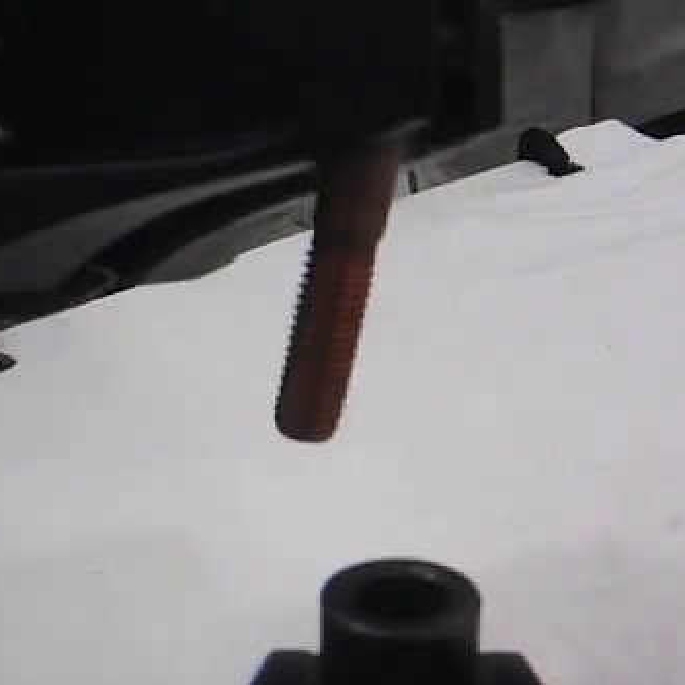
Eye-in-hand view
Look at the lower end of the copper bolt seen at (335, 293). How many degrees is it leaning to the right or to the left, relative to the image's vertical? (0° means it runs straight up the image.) 11° left
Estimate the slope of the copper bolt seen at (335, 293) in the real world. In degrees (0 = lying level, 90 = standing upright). 66°
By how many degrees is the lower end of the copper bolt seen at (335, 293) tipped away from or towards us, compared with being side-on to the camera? 16° away
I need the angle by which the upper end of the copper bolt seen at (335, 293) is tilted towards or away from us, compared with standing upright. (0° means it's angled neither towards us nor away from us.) 6° away
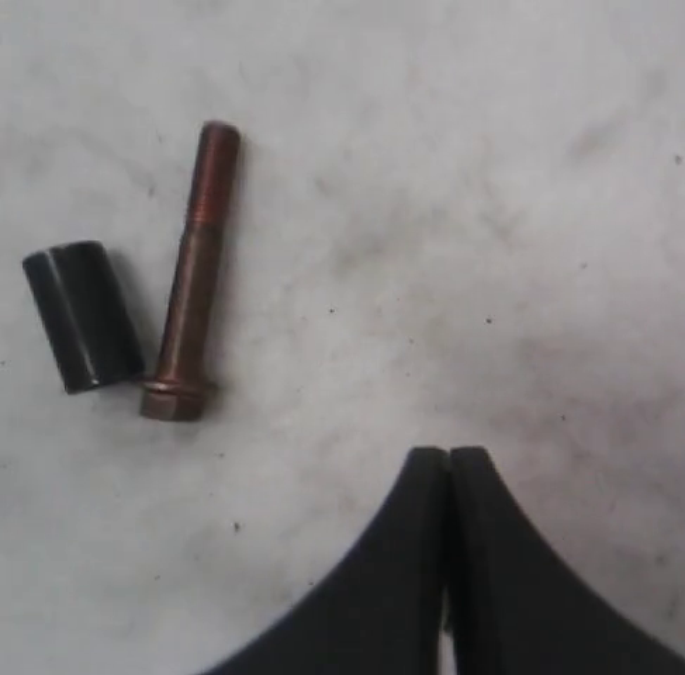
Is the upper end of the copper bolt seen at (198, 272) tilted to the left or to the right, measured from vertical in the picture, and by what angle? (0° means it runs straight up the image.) 10° right
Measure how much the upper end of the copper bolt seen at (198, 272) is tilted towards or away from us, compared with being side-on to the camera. 9° away
